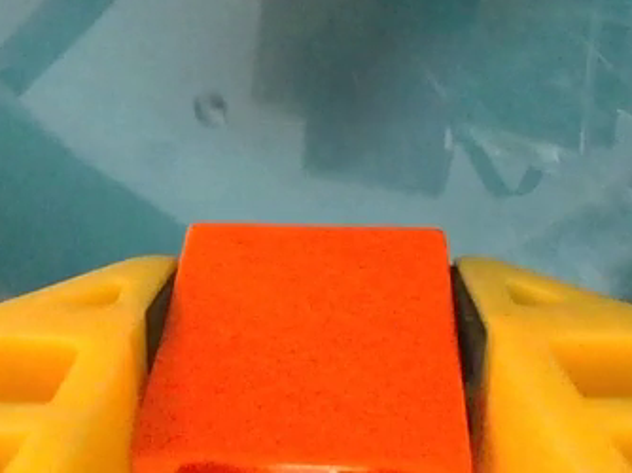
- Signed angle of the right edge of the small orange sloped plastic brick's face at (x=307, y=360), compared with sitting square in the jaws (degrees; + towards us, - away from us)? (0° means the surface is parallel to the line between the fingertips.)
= 0
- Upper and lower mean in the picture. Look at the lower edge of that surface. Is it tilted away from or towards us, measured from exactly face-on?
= Towards
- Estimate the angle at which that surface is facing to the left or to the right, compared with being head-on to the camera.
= 1 deg left
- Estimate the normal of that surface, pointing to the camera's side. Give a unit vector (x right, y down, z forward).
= x=0.00, y=-0.64, z=-0.77
